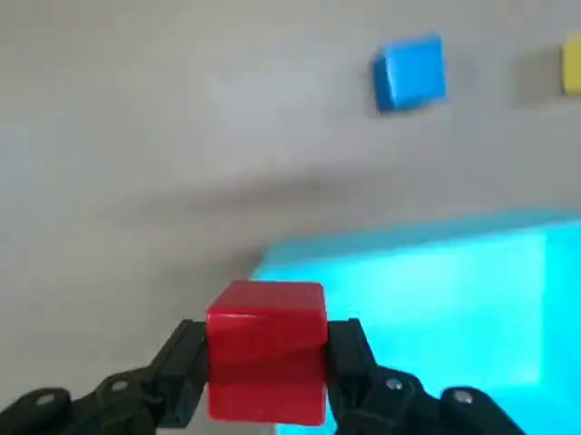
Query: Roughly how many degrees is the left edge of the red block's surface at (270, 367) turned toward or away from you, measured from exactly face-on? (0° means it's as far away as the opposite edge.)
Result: away by 8°
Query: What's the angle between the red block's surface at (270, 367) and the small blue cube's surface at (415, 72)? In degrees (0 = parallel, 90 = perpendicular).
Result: 5°
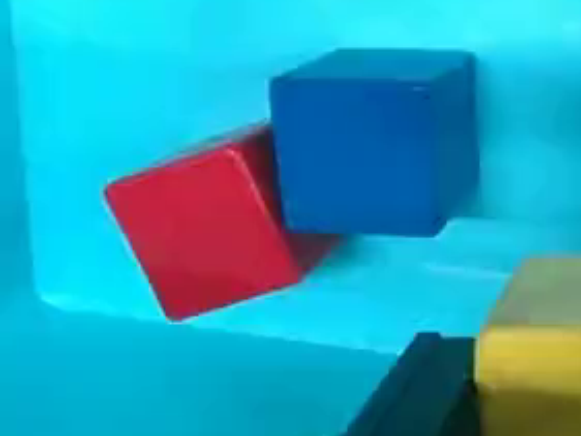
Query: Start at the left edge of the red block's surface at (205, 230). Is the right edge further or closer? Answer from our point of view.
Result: closer
